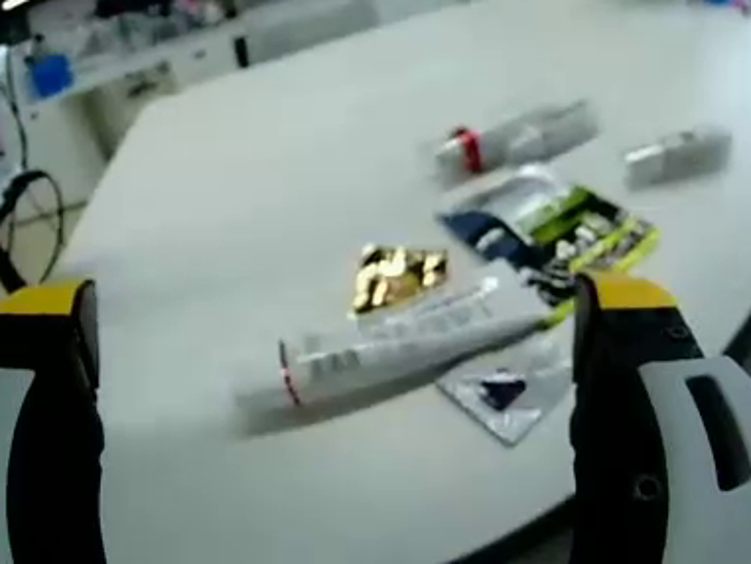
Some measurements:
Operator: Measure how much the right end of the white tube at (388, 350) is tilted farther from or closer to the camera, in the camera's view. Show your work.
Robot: Ends: right (536, 291); left (232, 386)
Axis, left to right (right, down, forward): (0.95, -0.28, 0.14)
Result: farther from the camera by 8°
